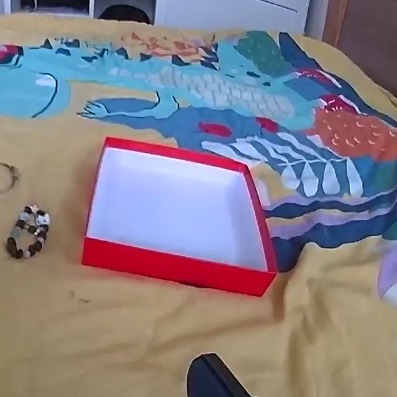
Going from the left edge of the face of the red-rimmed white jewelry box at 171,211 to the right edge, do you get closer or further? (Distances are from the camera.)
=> Further
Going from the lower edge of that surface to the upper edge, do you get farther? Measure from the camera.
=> Yes
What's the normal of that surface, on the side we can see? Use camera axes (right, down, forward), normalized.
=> x=0.25, y=-0.76, z=-0.60
